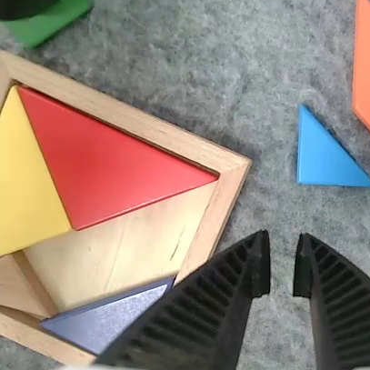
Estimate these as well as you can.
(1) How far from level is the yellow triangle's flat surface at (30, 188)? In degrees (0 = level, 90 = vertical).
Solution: 3 degrees
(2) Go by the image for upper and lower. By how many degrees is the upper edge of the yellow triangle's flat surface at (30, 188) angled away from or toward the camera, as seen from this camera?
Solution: toward by 5 degrees
